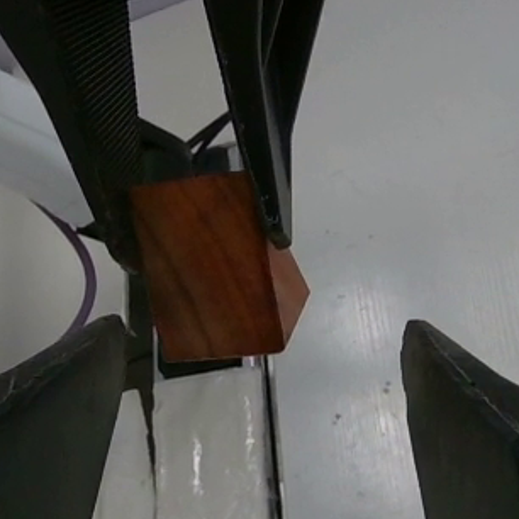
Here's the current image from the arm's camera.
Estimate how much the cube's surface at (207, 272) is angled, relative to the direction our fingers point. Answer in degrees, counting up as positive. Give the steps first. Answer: Normal (right, down, forward): [-0.14, 0.24, -0.96]
Fingers: [0.03, -0.78, 0.63]
Result: 37
